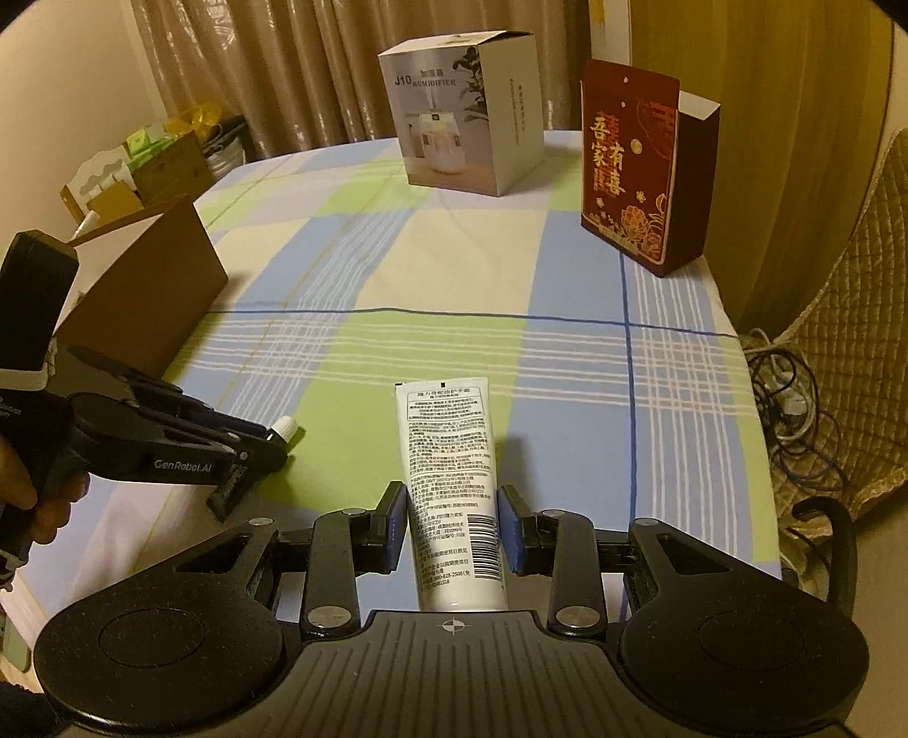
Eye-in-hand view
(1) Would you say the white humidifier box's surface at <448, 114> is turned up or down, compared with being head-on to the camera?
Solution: down
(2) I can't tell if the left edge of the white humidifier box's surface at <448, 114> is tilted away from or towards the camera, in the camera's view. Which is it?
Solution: away
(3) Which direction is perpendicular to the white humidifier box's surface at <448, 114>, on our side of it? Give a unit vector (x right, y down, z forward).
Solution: [-0.54, 0.69, -0.49]
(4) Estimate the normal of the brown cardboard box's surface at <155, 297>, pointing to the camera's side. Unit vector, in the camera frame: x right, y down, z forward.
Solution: [0.98, 0.05, -0.19]
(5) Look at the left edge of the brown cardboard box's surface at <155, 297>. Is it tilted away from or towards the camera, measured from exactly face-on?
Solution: towards
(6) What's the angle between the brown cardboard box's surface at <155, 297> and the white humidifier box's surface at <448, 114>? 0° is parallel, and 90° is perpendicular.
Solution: 67°
